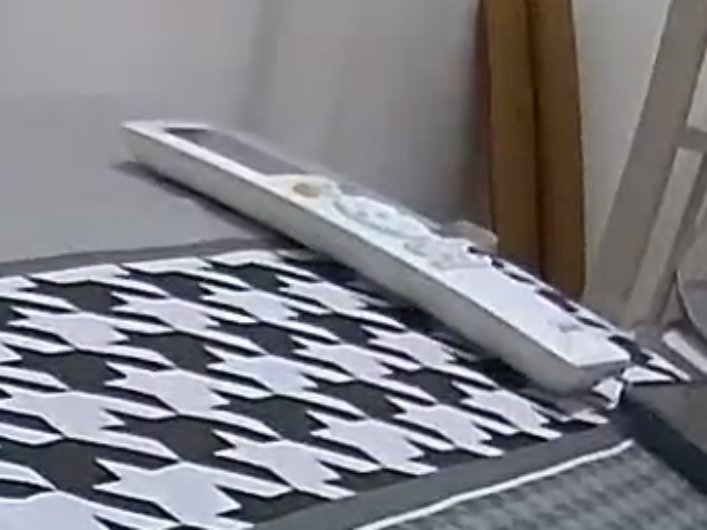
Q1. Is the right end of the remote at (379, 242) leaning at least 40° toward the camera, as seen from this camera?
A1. No

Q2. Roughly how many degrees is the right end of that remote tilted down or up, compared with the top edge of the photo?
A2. 27° down

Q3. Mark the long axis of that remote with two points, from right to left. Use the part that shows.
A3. (621, 384) and (124, 126)

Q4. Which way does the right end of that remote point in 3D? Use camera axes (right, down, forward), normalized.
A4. (0.81, 0.39, -0.43)

